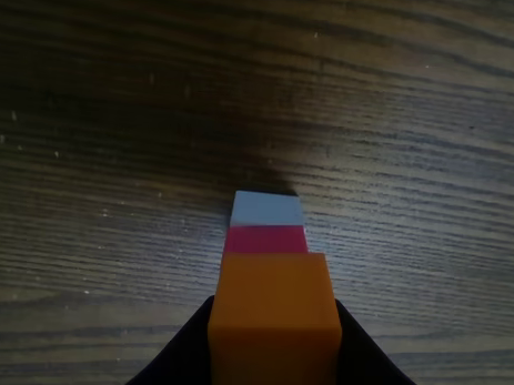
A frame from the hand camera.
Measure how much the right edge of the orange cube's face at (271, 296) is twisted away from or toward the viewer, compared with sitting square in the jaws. 4° away
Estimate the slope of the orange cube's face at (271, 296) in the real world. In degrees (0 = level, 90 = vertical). 82°
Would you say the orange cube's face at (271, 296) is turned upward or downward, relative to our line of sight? up
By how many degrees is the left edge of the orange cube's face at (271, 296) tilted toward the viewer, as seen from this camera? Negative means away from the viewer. 4
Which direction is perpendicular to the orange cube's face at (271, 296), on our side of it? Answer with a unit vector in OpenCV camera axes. [0.04, -0.86, -0.50]
